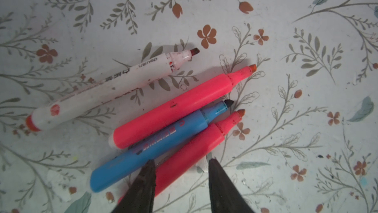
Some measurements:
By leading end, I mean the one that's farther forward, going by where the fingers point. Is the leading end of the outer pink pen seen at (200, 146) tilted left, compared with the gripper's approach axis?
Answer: no
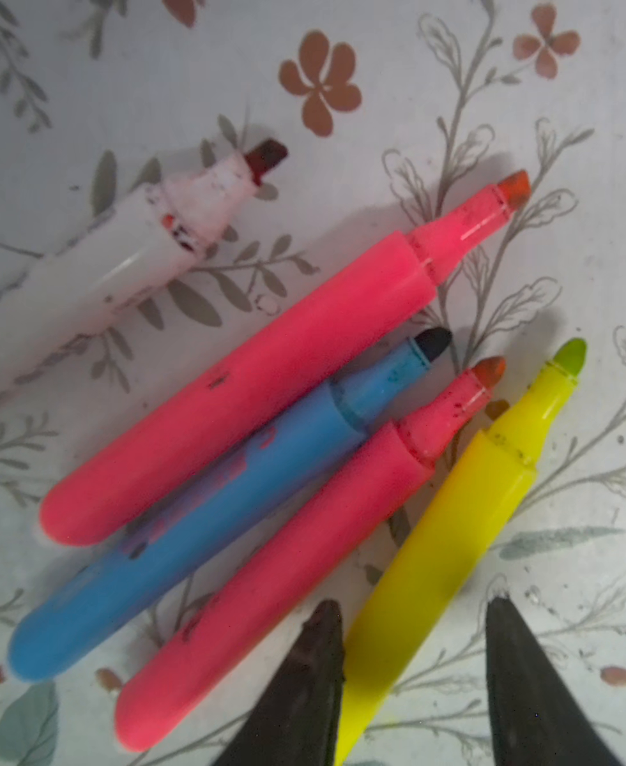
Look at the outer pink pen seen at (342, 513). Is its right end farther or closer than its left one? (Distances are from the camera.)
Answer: closer
